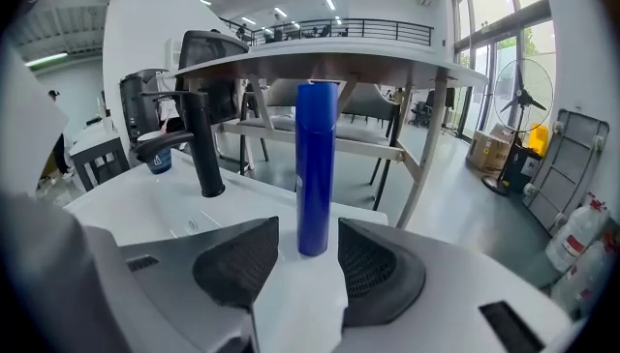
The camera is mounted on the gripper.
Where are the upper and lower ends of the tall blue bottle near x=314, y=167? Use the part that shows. x=316, y=82 and x=311, y=256
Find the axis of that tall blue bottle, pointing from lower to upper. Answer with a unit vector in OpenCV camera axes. (0.01, -0.87, -0.49)
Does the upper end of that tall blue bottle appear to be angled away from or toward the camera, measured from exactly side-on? Toward the camera.
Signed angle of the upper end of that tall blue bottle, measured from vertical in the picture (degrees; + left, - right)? -2
